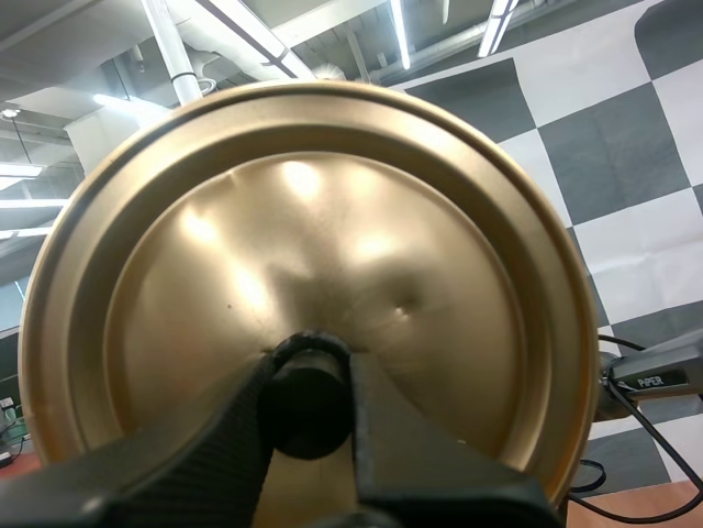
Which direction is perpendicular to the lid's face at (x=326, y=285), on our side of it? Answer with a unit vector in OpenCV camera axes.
x=-0.02, y=-0.01, z=-1.00
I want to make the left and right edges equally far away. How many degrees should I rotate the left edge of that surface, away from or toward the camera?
Turn it 4 degrees toward the camera.
